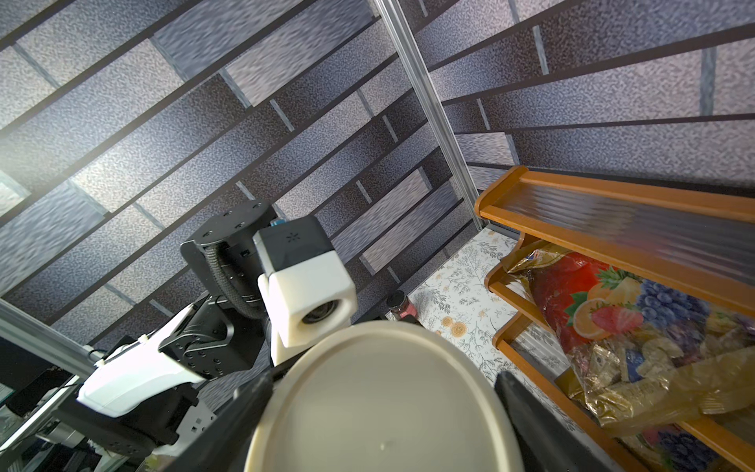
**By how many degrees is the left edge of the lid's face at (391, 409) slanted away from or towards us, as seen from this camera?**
6° away.

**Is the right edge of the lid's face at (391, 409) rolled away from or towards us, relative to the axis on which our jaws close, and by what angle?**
7° towards.

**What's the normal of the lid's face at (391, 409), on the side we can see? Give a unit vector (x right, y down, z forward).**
(-0.14, -0.59, -0.80)

